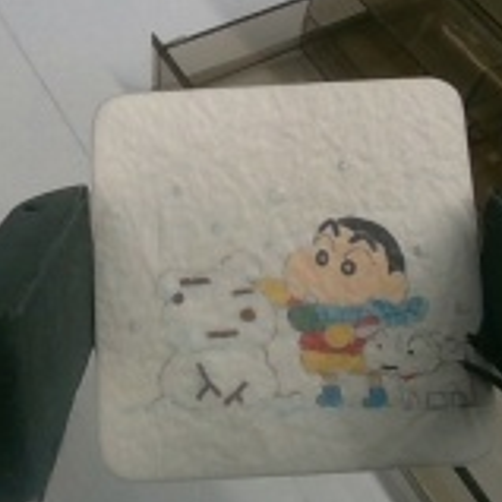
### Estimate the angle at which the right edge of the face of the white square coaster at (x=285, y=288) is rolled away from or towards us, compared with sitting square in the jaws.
0 deg.

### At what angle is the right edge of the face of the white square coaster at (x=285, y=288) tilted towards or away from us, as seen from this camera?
Away by 5 deg.

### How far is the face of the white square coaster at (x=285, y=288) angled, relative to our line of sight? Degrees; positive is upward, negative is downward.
3

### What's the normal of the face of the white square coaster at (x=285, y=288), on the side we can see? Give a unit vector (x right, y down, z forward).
[0.04, -0.10, -0.99]

